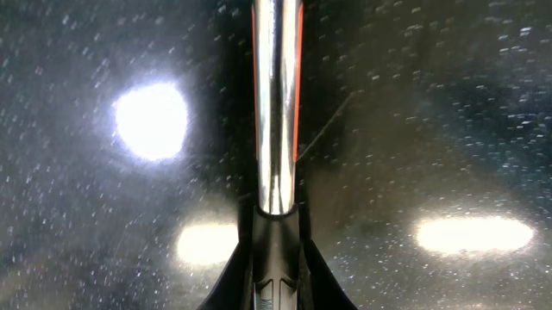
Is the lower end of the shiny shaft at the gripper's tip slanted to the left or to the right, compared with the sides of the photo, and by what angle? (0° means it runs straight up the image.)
1 degree left
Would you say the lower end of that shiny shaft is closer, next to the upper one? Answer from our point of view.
no
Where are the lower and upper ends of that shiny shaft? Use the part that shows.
(275, 214) and (278, 0)
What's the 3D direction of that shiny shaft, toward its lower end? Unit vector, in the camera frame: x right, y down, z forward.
x=-0.01, y=0.88, z=0.48
